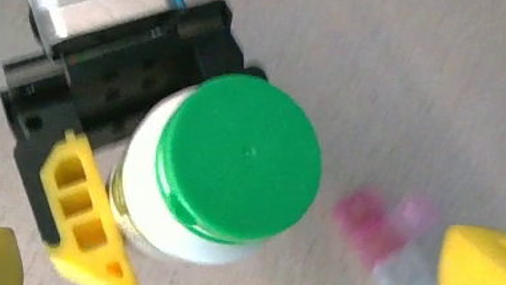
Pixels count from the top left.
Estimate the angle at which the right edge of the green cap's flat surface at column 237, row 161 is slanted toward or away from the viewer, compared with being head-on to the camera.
away from the viewer by 15 deg
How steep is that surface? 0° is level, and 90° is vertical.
21 deg
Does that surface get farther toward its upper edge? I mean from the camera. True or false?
true
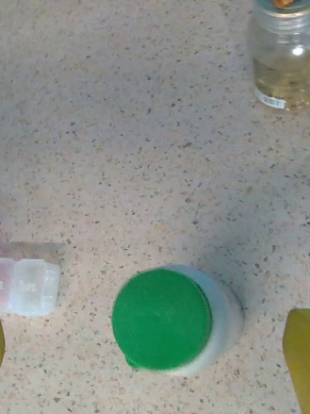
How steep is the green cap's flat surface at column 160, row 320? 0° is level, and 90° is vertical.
2 deg
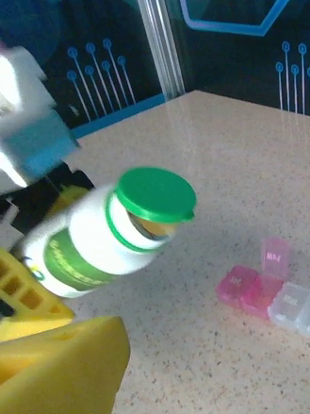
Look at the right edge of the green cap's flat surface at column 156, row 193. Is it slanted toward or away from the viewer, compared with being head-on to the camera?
away from the viewer
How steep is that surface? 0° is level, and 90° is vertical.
32 deg
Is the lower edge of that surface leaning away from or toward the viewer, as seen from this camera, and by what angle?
toward the viewer by 47 deg
